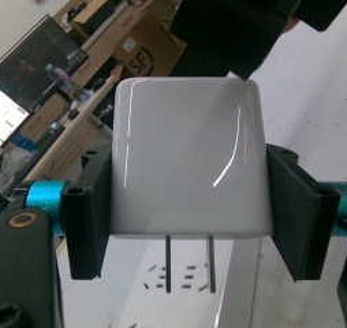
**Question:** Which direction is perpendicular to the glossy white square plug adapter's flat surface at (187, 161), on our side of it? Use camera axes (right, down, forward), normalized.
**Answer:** (0.03, -0.30, -0.95)

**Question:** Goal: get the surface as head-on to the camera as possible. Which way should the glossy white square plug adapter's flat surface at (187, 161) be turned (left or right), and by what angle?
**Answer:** turn it left by 5 degrees

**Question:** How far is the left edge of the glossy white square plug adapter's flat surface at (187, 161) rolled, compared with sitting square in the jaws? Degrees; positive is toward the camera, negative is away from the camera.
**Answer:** -1

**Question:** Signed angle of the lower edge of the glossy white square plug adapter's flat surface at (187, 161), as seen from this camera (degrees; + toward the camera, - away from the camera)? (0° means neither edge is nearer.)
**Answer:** 18

